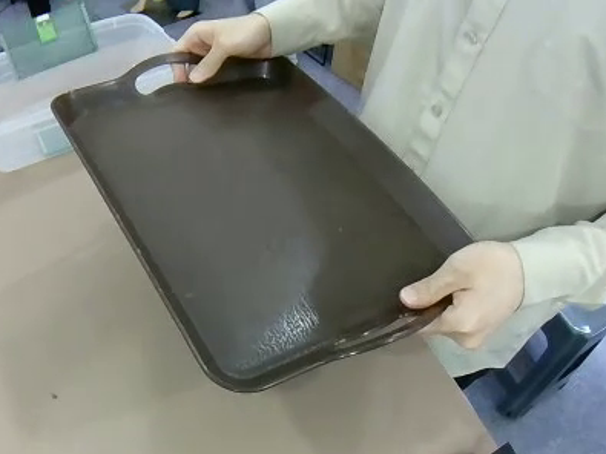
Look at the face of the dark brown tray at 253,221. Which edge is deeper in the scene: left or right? Right.
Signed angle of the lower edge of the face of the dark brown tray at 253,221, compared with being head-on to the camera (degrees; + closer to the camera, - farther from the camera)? 43
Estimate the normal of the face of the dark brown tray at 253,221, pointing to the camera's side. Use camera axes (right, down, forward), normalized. (0.19, -0.66, -0.72)
